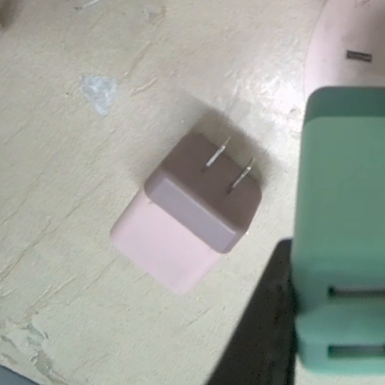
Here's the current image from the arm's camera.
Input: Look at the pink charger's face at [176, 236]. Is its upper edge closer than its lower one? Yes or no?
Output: Yes
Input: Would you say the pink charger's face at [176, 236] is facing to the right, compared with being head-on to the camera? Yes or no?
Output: No
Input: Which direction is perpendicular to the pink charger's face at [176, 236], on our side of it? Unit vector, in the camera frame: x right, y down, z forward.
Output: x=-0.41, y=0.58, z=-0.70
